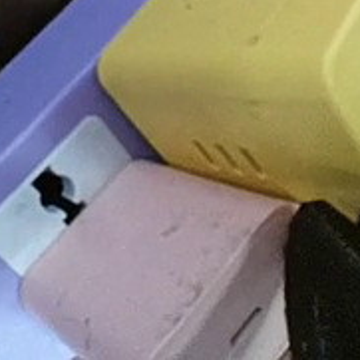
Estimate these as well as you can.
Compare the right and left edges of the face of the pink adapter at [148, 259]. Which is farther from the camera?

the left edge

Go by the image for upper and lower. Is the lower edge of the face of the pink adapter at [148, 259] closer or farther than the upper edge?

closer

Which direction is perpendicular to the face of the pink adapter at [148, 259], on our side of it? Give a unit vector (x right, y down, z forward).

(-0.50, -0.58, -0.64)

